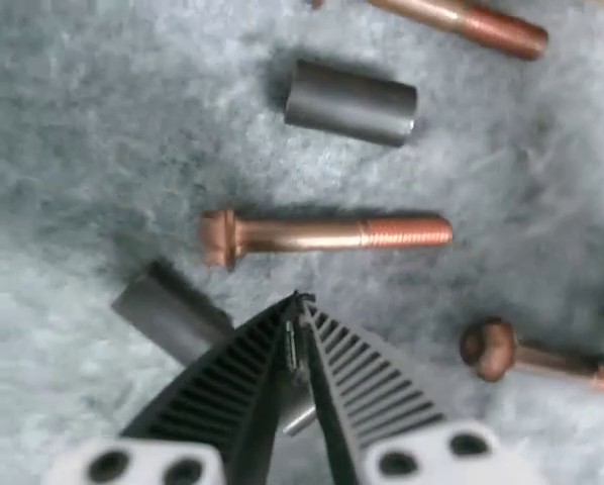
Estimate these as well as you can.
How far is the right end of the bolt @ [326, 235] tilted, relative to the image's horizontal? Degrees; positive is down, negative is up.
-2
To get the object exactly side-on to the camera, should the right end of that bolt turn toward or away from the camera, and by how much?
turn it toward the camera by 7°
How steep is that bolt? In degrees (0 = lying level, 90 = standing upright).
3°
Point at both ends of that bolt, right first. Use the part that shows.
[452, 230] and [200, 240]
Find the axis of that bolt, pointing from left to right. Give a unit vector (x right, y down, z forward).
x=1.00, y=-0.04, z=0.07
